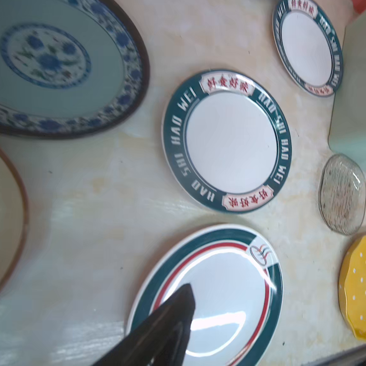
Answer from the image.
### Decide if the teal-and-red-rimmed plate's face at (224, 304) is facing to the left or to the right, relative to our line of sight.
Right.

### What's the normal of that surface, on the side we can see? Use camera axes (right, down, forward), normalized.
(0.21, -0.07, -0.98)

